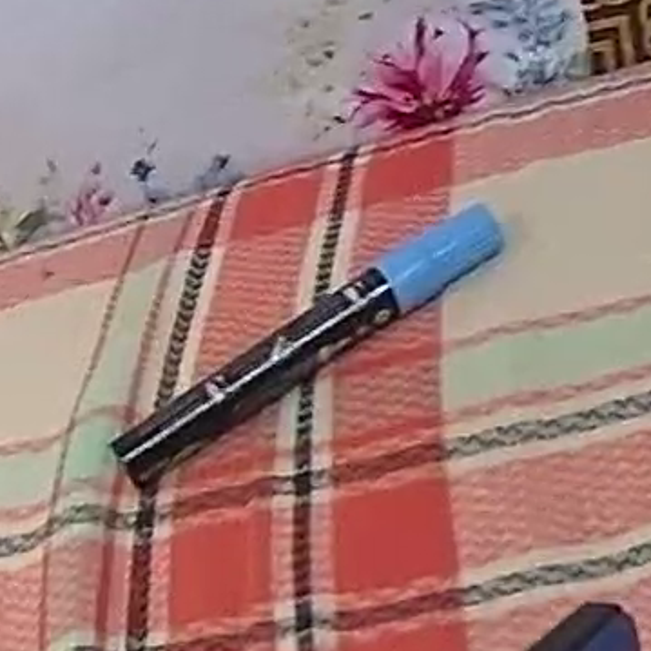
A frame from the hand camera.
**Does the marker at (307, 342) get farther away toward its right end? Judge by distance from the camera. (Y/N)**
Y

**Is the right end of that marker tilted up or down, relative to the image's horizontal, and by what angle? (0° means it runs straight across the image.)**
33 degrees up.

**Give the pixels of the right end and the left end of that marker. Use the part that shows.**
(498, 223) and (121, 466)

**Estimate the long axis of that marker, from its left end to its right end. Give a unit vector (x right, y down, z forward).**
[0.84, -0.52, 0.16]

